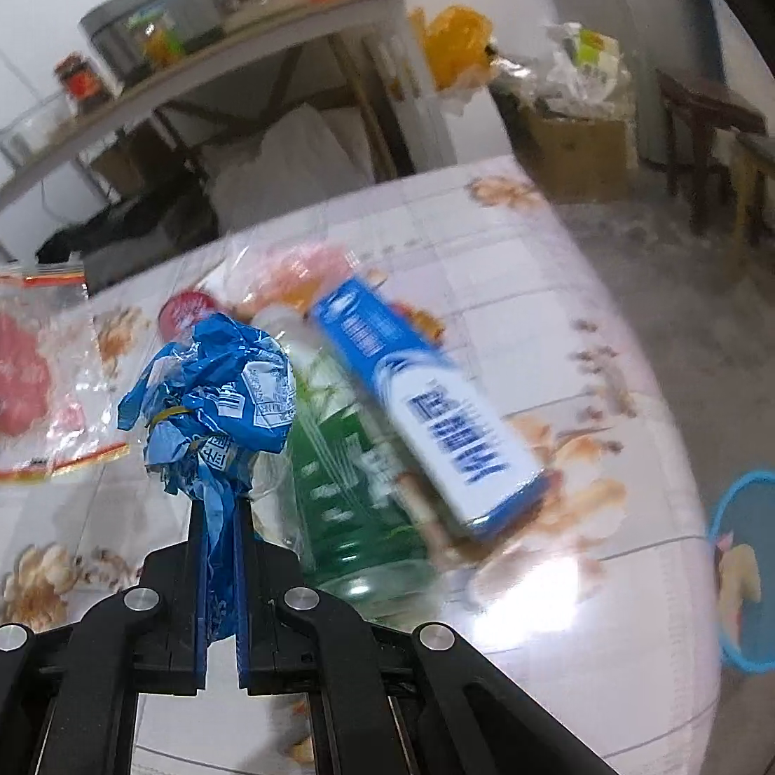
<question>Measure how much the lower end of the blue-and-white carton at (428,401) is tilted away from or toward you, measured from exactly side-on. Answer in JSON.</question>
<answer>{"direction": "toward", "degrees": 39}</answer>
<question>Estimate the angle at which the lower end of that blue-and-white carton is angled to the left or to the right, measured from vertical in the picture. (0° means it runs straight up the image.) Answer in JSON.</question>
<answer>{"direction": "right", "degrees": 39}</answer>
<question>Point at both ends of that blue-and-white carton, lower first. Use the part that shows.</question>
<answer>(515,519) and (329,291)</answer>
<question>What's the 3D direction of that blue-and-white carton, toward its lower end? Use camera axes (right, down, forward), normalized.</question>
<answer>[0.48, 0.60, -0.63]</answer>
